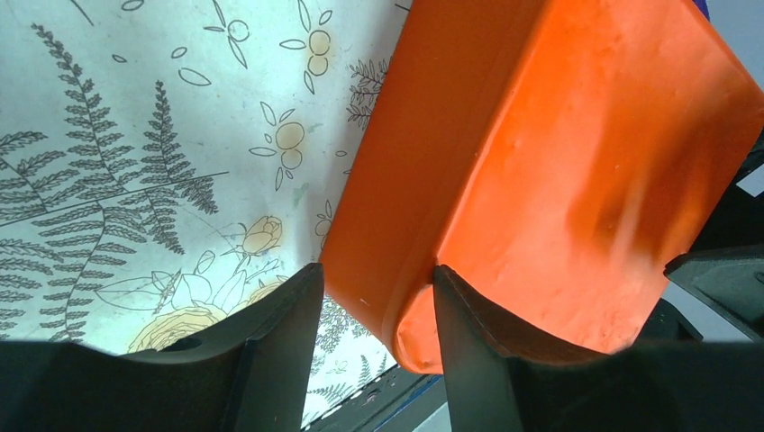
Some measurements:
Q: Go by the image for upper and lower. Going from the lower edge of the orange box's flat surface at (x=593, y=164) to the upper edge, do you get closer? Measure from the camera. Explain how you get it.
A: Normal (right, down, forward): (0.45, 0.36, -0.82)
Result: yes
